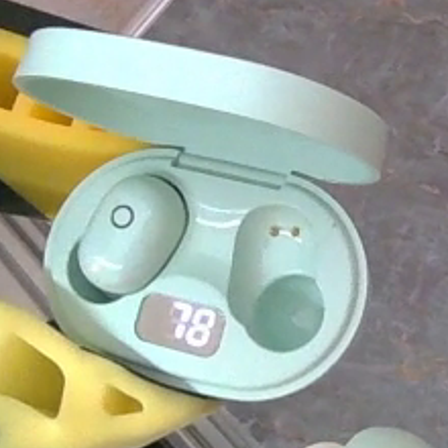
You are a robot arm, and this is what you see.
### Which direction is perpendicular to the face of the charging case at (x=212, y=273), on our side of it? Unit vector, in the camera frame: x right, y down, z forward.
x=-0.26, y=-0.17, z=-0.95

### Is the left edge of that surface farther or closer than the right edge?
Farther

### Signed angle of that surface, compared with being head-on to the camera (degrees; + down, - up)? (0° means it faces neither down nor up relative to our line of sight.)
-6

